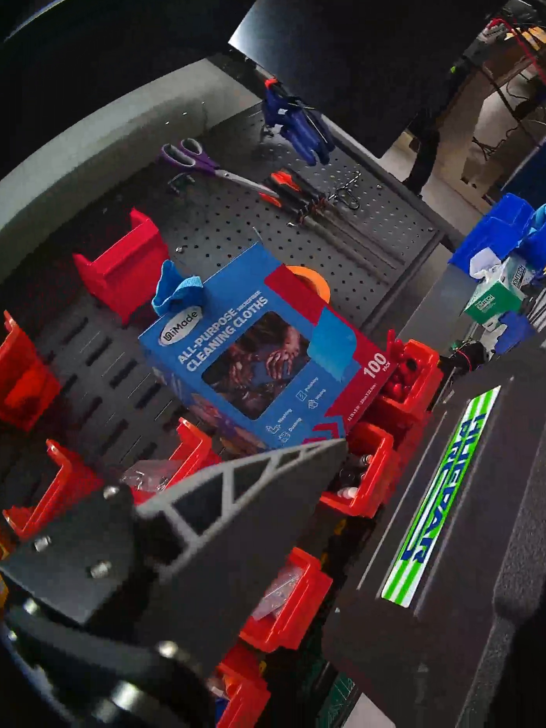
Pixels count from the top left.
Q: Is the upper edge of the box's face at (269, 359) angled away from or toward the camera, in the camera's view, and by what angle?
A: away by 17 degrees
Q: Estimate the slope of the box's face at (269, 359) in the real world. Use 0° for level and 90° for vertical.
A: 87 degrees
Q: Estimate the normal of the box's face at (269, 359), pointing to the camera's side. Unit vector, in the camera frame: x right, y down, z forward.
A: [0.15, -0.29, -0.95]
